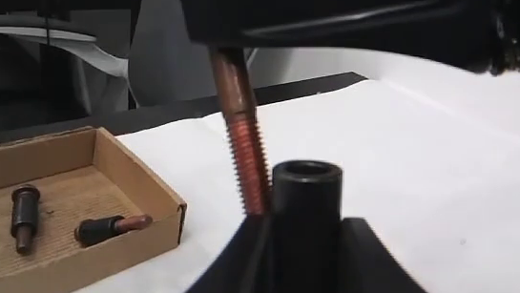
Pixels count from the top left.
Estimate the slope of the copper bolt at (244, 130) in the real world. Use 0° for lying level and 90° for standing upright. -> 52°
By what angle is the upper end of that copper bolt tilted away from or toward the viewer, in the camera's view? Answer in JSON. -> {"direction": "away", "degrees": 7}
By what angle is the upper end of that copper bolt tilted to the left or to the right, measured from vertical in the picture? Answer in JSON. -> {"direction": "left", "degrees": 11}
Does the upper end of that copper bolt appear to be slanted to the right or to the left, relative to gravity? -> left
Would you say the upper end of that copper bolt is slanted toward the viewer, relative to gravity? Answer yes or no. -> no
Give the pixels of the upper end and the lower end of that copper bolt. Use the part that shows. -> (227, 45) and (260, 215)
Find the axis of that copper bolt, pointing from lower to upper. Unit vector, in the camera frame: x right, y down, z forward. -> (-0.20, -0.98, 0.08)
